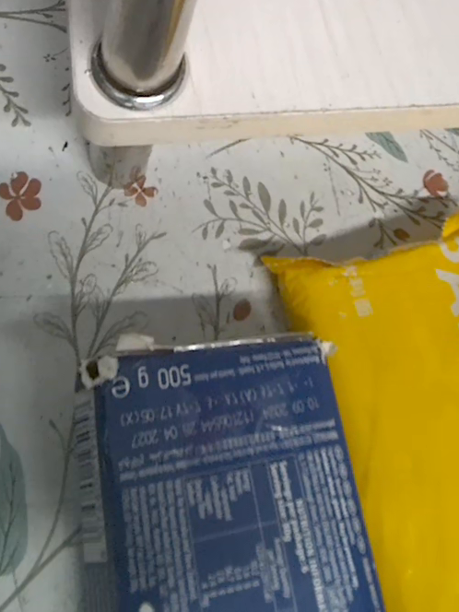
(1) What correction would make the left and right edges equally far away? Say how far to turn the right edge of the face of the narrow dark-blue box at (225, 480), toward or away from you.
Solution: Turn it toward me by 13°
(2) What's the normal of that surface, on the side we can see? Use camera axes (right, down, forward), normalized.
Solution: x=0.24, y=-0.23, z=-0.94
